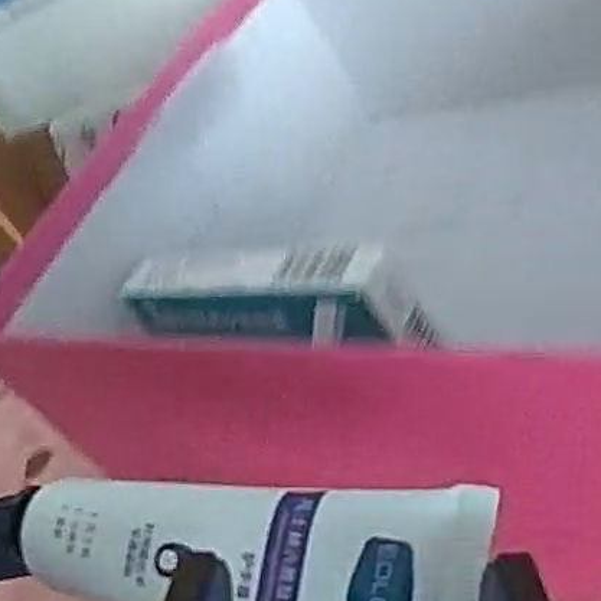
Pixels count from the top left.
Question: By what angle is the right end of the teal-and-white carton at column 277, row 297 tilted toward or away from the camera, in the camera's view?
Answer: toward the camera by 45°

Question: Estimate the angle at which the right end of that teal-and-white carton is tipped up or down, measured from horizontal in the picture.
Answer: 0°

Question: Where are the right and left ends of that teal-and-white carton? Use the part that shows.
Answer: column 434, row 298 and column 121, row 298

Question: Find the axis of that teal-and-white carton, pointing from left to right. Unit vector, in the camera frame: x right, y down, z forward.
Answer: (0.75, 0.00, -0.66)

